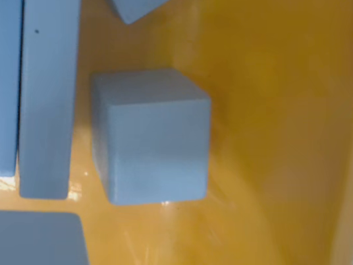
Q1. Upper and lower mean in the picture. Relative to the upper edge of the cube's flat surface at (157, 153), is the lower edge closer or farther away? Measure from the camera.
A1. Farther away

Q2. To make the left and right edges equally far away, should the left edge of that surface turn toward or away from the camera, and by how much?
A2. Turn it away from the camera by 18 deg

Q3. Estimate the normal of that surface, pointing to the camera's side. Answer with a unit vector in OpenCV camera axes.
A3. (0.31, 0.38, -0.87)

